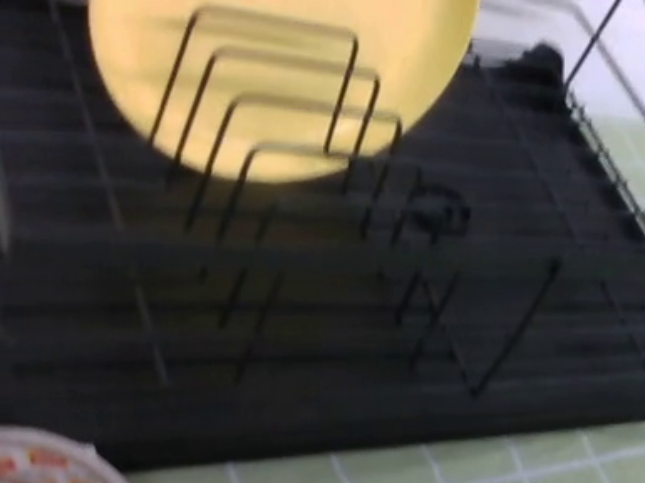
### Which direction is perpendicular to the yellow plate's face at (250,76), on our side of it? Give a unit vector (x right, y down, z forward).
(0.38, 0.52, -0.76)

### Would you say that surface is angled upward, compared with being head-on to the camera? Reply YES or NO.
NO

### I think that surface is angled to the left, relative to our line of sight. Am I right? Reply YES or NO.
NO

